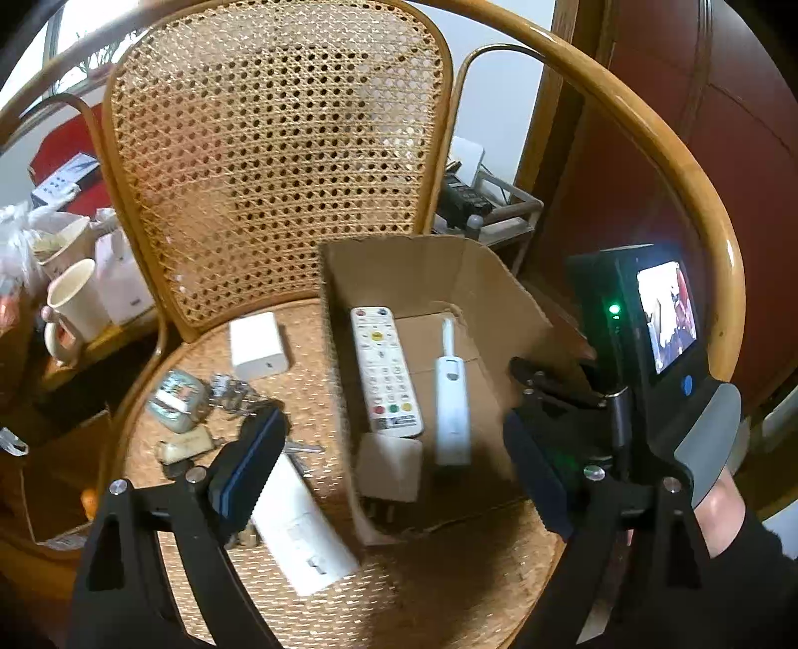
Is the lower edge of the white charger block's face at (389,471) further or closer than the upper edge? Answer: closer
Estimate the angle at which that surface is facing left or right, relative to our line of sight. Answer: right by 6 deg
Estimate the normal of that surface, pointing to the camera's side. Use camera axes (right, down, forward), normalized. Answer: (0.12, -0.70, -0.71)
